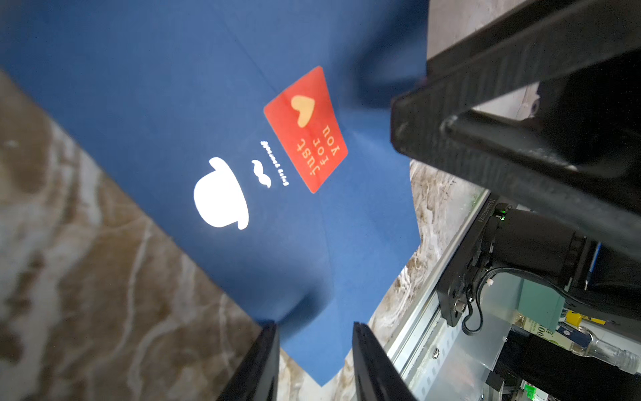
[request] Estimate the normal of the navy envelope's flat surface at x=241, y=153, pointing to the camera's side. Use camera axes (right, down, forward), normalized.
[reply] [0.61, 0.22, -0.76]
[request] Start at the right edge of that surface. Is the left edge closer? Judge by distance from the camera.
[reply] yes
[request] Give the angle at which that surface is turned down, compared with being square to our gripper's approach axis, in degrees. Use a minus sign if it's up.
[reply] -9
